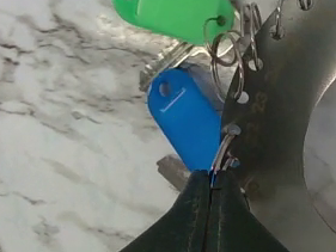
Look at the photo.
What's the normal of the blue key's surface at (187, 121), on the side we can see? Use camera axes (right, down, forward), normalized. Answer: [-0.42, 0.01, -0.91]
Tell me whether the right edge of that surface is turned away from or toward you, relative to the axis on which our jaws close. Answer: Toward me
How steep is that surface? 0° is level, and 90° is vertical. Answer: 22 degrees
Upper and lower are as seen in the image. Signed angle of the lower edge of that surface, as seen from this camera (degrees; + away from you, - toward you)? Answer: 0
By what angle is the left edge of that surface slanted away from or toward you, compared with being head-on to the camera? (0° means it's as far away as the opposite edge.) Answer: Away from me by 23 degrees
